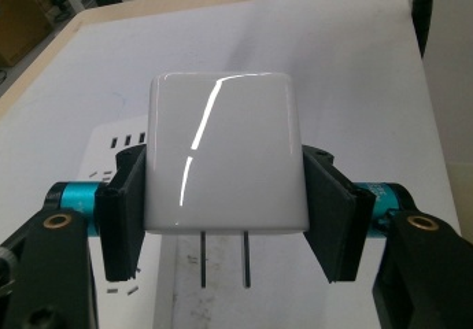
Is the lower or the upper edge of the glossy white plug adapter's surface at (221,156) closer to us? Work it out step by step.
Normal (right, down, forward): [0.12, -0.13, -0.98]
Result: Lower.
